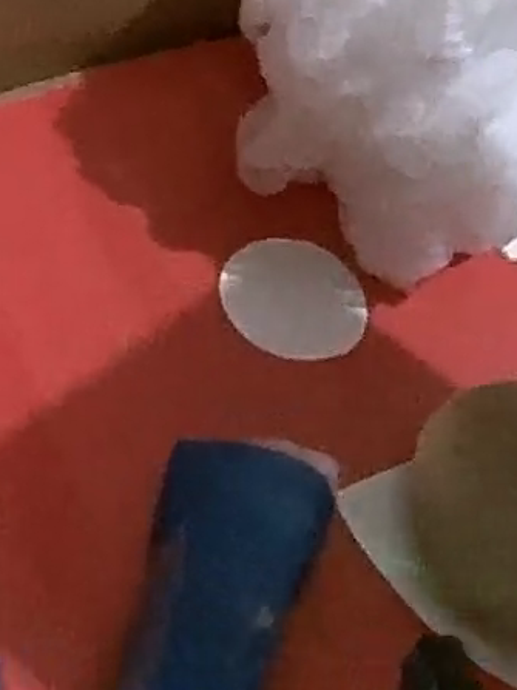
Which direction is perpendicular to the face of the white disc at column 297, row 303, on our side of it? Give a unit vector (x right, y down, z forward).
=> x=0.18, y=-0.53, z=-0.83
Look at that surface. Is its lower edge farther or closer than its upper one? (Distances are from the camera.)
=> closer
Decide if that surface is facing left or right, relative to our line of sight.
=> right
